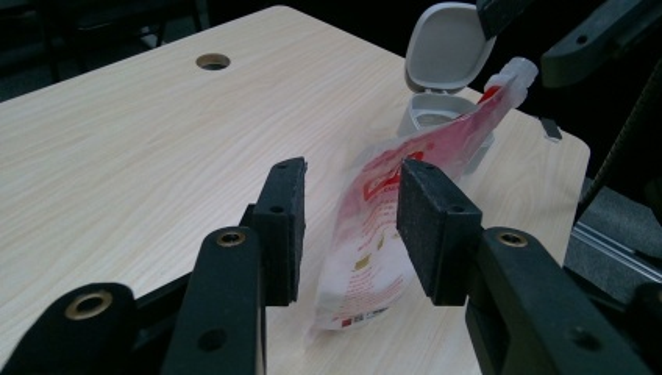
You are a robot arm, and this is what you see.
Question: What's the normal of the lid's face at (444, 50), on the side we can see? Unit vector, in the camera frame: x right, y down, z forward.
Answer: [0.13, 0.74, -0.66]

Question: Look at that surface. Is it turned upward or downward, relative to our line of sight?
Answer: Down.

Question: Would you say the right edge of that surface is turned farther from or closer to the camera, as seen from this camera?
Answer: Farther.

